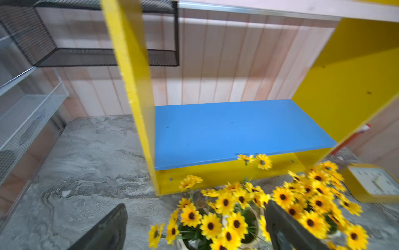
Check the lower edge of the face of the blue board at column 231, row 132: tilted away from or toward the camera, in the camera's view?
toward
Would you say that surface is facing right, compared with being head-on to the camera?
yes
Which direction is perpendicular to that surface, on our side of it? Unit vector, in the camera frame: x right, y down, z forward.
x=0.11, y=-0.69, z=-0.71
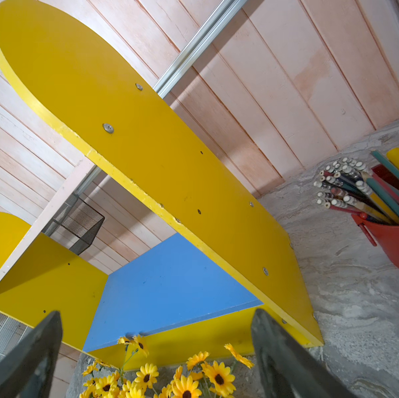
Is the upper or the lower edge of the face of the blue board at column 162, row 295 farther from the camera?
upper
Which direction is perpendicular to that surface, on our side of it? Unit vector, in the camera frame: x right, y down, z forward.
x=-0.65, y=-0.59, z=-0.47
